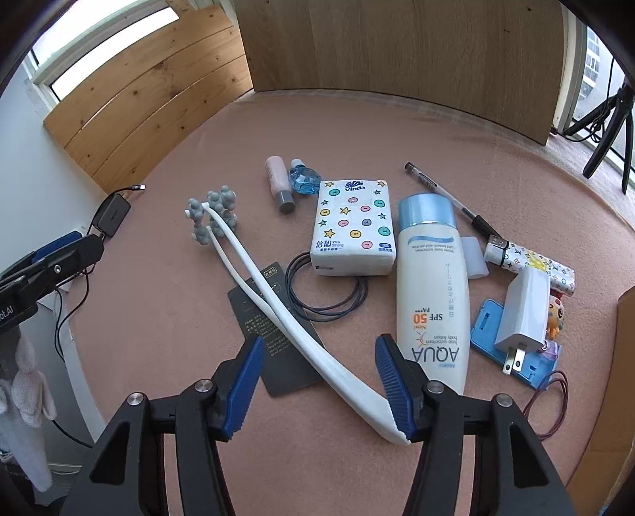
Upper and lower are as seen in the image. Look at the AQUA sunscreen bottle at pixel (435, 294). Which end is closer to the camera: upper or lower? The lower end.
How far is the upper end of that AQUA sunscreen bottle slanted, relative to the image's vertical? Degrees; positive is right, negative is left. -4
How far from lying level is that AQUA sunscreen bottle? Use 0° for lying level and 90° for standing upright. 3°.
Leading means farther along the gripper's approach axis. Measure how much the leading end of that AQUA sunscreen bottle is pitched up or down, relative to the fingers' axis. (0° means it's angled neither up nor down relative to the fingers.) 53° up.
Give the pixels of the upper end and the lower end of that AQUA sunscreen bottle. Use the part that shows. (421, 193) and (435, 396)
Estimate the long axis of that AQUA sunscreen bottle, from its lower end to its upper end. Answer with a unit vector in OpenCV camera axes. [0.09, -0.90, 0.44]
